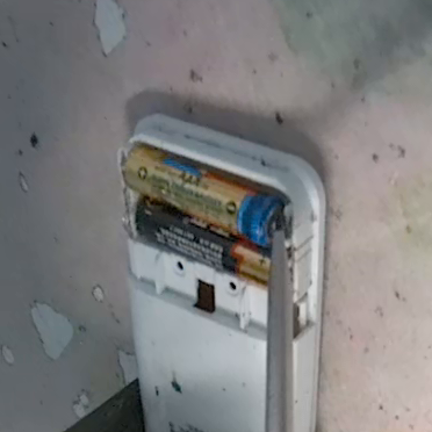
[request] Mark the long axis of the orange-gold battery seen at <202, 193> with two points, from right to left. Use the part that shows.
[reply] <278, 226> and <124, 160>
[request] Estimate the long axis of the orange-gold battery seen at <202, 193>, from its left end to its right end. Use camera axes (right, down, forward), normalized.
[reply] [0.84, 0.32, -0.45]
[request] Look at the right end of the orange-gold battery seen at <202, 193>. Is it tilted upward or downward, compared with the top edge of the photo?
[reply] Down
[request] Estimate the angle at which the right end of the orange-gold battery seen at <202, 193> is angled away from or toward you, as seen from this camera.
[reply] Toward by 28 degrees
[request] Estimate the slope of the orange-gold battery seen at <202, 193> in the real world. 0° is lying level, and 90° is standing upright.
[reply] 2 degrees
